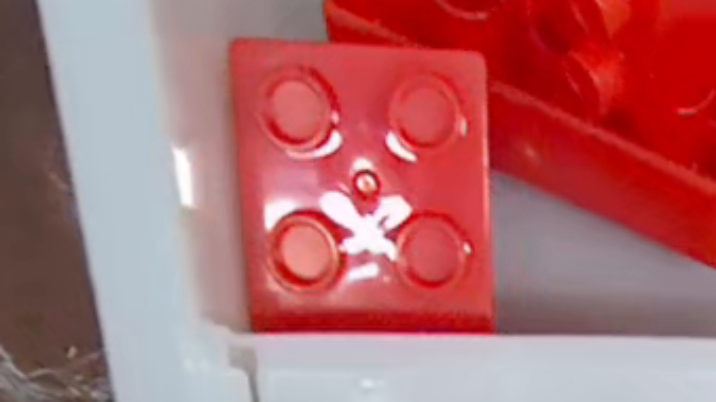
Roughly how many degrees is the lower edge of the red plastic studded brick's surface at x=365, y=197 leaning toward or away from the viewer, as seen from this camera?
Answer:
3 degrees toward.
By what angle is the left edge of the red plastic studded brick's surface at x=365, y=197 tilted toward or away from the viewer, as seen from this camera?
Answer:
2 degrees away.
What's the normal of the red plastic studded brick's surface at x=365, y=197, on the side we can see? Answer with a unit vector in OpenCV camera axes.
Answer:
(-0.04, -0.06, -1.00)
